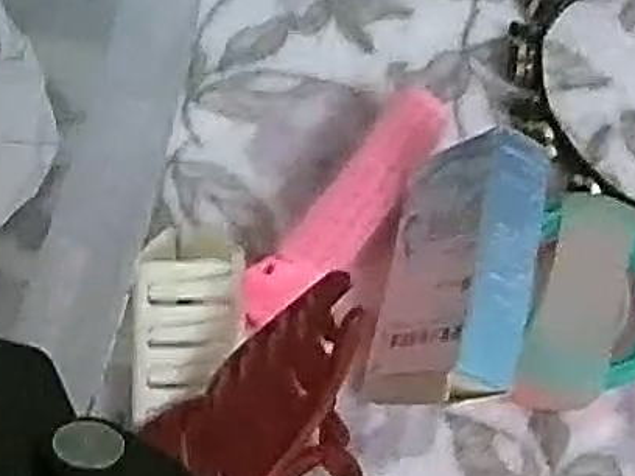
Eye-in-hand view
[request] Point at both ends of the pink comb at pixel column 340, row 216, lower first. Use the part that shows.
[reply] column 234, row 327 and column 439, row 99
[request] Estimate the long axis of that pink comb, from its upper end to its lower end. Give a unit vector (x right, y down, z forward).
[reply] (-0.63, 0.65, -0.43)
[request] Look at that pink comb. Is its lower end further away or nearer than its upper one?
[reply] nearer
